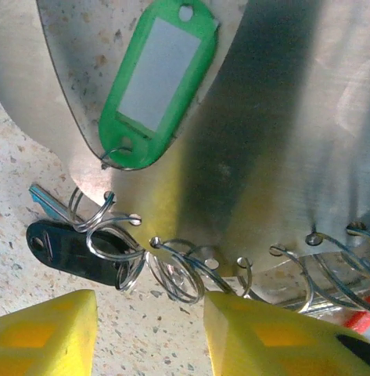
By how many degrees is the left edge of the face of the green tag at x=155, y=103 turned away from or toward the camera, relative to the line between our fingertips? Away by 23°.
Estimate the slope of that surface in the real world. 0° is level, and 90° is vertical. 4°.
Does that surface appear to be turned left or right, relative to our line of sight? Left.
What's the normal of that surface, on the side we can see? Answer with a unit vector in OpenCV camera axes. (-0.28, 0.28, -0.92)
